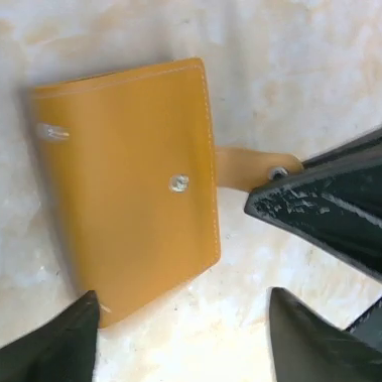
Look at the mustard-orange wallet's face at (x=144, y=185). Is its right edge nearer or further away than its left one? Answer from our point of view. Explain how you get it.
Normal (right, down, forward): (0.67, 0.14, -0.73)
Result: Further away.
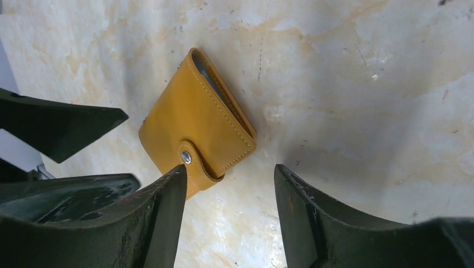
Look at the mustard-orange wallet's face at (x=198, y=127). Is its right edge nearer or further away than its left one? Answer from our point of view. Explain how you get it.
Normal (right, down, forward): (-0.60, 0.28, -0.75)
Result: Nearer.
